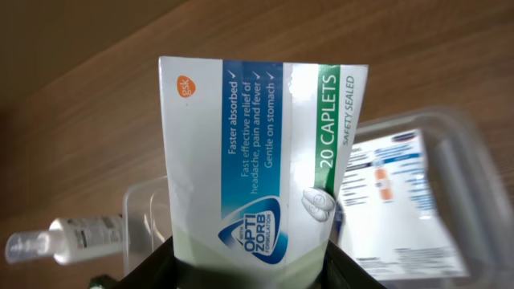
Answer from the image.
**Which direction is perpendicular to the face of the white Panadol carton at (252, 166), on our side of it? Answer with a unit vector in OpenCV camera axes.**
(-0.01, 0.11, -0.99)

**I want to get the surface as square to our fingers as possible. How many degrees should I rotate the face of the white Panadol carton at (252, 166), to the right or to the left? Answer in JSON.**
{"turn": "right", "degrees": 1}

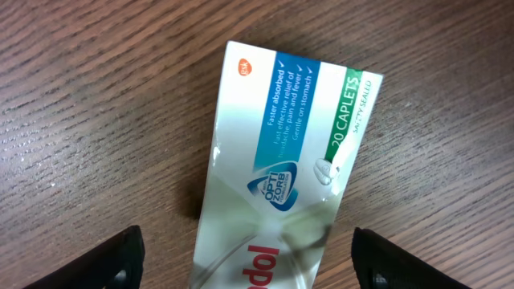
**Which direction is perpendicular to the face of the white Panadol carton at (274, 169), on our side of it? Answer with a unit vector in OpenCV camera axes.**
(0.05, 0.30, -0.95)

